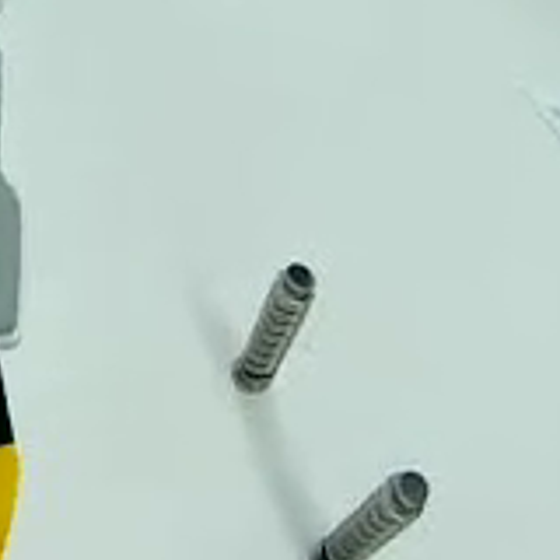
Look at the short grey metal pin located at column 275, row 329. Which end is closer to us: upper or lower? Upper
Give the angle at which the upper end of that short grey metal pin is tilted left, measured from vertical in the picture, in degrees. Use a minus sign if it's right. -26
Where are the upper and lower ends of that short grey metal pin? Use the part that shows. column 304, row 265 and column 243, row 392
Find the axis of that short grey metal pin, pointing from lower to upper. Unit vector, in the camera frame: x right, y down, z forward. (0.31, -0.67, -0.68)
